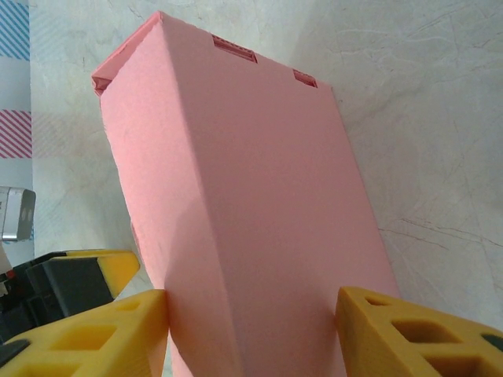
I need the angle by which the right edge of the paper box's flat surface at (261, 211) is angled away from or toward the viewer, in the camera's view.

48 degrees away

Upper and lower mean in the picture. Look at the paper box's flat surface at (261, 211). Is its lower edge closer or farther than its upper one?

closer

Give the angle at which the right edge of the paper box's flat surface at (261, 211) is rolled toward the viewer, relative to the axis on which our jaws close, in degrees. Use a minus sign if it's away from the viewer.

-45

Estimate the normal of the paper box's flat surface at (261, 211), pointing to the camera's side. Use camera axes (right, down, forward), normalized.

[0.70, -0.28, -0.66]

